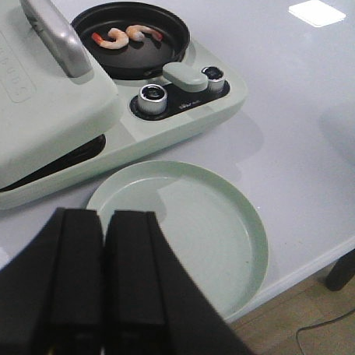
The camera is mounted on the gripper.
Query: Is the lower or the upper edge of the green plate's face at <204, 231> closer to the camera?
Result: the lower edge
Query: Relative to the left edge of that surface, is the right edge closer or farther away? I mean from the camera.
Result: farther away
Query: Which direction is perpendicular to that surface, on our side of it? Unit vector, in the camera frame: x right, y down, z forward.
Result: x=0.12, y=-0.60, z=-0.79
